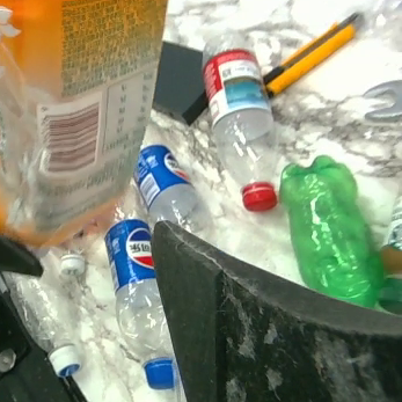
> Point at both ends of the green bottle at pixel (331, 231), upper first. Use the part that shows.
(309, 159) and (354, 309)
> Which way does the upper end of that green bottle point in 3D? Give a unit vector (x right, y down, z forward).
[-0.14, -0.92, 0.37]
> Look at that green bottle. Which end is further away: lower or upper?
Upper
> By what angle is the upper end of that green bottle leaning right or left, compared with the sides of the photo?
17° left
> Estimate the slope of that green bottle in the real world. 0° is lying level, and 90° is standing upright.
13°
